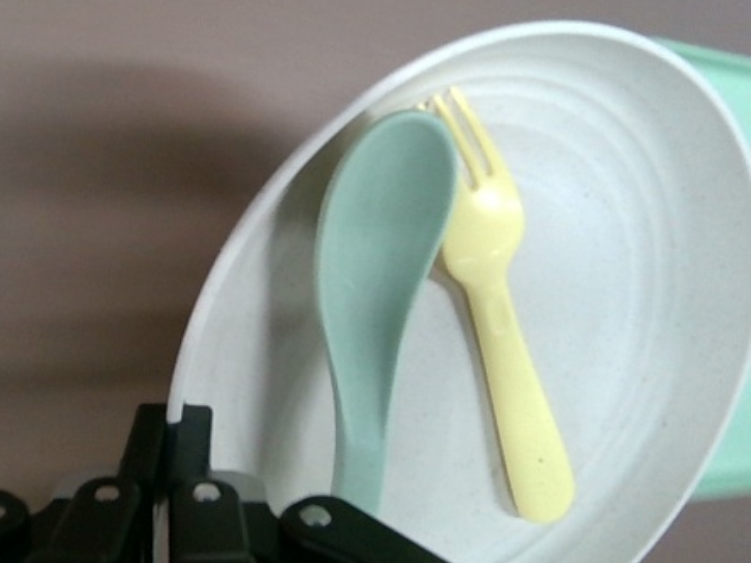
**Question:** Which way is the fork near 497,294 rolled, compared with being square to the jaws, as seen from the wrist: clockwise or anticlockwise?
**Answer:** anticlockwise

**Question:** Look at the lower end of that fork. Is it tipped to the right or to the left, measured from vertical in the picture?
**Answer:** right

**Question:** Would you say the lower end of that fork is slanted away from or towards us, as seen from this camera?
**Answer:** away

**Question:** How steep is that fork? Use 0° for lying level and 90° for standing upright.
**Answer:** 3 degrees

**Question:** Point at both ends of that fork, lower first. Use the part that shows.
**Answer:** 538,523 and 459,87

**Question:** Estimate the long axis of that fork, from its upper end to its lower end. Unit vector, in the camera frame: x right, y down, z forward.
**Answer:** [0.20, 0.87, 0.45]

